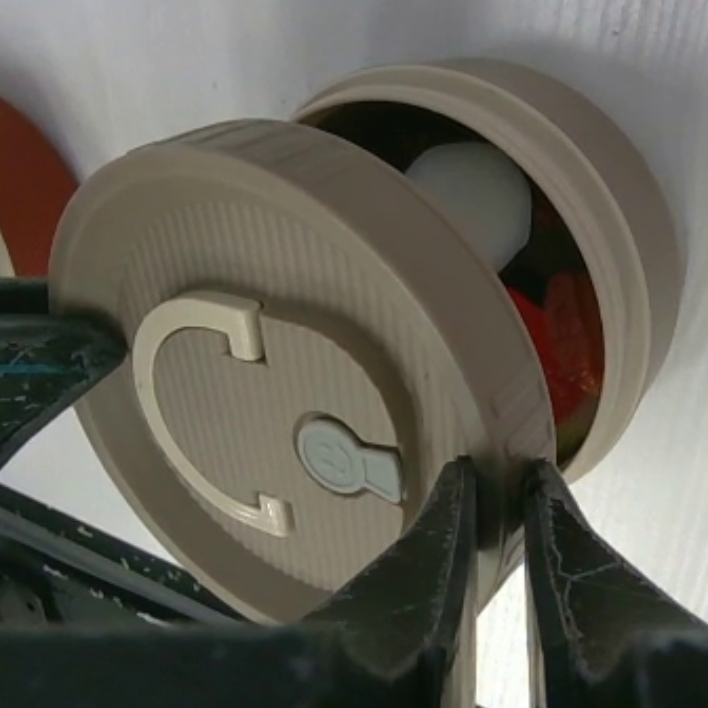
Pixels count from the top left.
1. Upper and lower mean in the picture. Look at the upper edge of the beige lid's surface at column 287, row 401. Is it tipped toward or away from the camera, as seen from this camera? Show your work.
Normal (right, down, forward): x=-0.60, y=0.44, z=-0.66
Result: Toward
